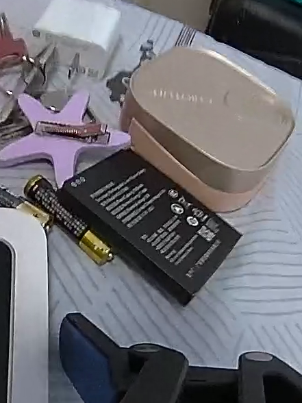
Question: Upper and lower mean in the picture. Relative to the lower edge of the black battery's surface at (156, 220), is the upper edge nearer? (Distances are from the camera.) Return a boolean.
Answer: false

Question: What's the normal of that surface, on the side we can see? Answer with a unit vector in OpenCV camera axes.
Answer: [0.33, -0.70, -0.63]

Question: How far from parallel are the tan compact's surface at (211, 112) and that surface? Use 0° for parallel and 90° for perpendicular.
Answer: 8 degrees

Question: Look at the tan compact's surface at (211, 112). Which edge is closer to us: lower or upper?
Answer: the lower edge

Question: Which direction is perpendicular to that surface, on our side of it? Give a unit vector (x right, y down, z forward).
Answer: [0.28, -0.61, -0.74]

